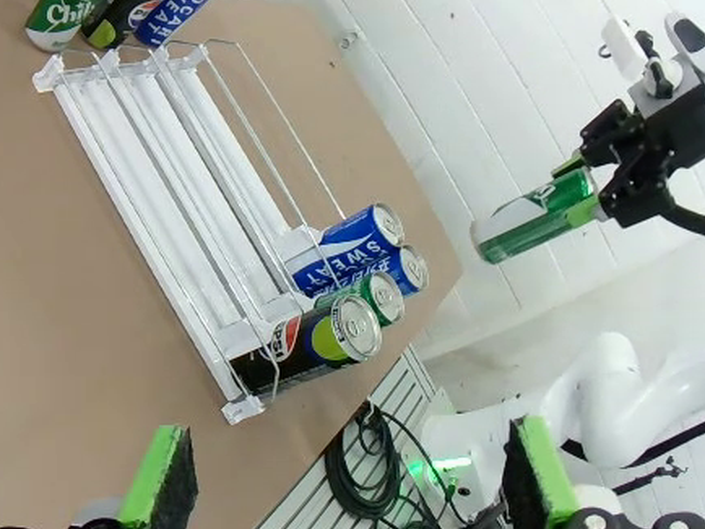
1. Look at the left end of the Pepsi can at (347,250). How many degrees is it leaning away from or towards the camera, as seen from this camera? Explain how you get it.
Ends: left (294,282); right (399,219)
Axis, right to left (right, down, forward): x=-0.74, y=0.43, z=0.52
Result: away from the camera by 32°
